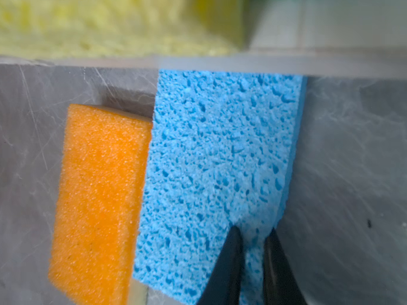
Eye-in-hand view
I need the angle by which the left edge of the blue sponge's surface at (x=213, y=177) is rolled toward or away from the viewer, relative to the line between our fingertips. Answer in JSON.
{"direction": "away", "degrees": 21}

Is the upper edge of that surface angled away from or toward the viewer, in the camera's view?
toward

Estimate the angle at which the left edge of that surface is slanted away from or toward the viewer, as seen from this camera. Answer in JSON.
{"direction": "away", "degrees": 31}

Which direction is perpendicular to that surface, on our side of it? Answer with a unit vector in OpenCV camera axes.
[-0.55, 0.10, -0.83]

